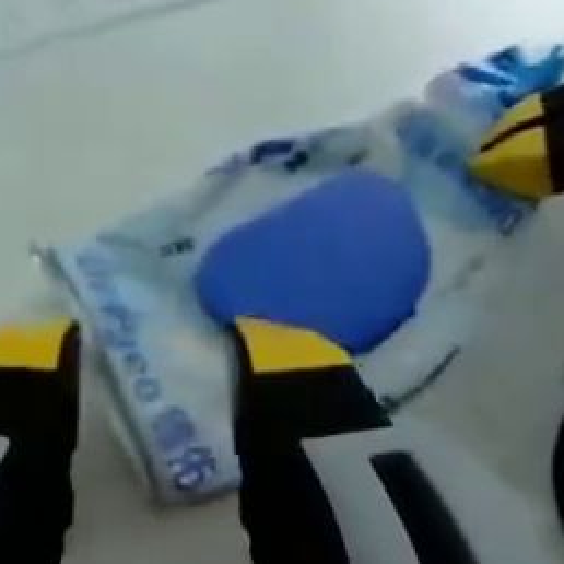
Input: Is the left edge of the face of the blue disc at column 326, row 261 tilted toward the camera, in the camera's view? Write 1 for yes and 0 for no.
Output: 1
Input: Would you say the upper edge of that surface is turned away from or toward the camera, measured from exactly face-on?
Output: away
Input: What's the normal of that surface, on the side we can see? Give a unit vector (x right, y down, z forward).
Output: (0.22, -0.49, -0.84)
